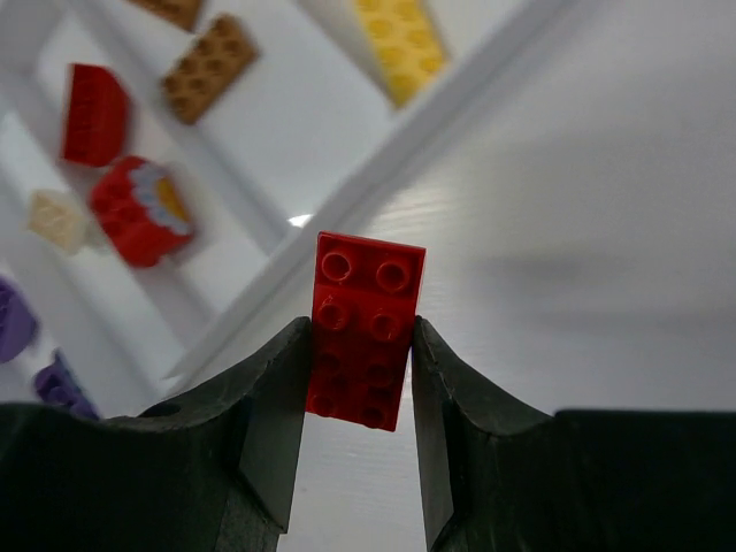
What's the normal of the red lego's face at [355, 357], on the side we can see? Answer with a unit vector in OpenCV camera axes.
x=-0.08, y=0.30, z=-0.95
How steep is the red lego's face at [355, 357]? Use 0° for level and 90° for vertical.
20°
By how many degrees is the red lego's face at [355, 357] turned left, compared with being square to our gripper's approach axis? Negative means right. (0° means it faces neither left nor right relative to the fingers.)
3
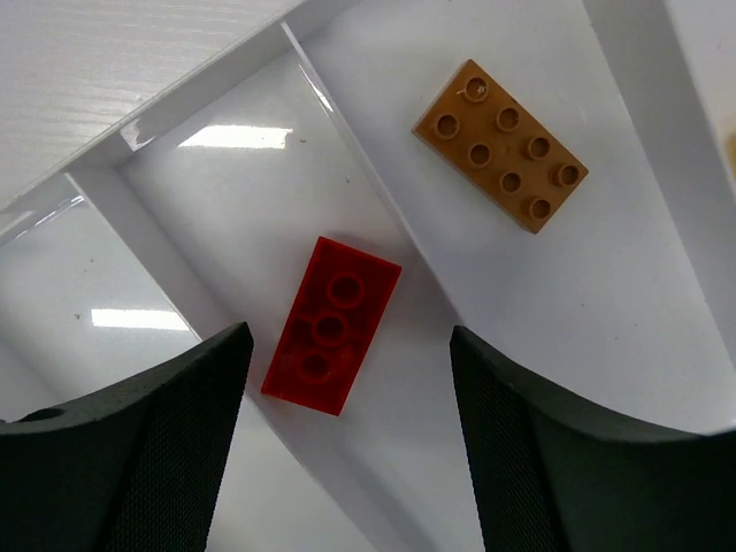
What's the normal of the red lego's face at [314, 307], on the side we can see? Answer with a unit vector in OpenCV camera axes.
x=0.07, y=0.26, z=-0.96
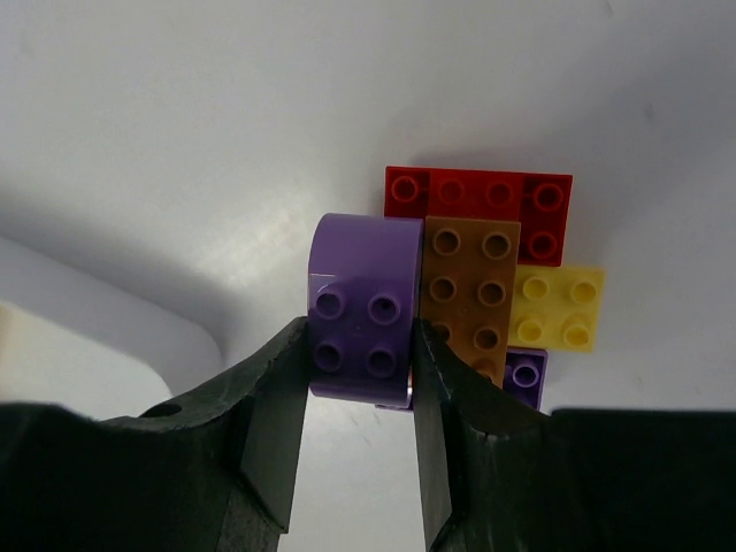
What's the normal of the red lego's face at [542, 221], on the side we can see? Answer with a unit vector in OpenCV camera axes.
x=-0.18, y=0.14, z=-0.97
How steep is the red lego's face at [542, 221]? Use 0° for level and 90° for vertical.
7°
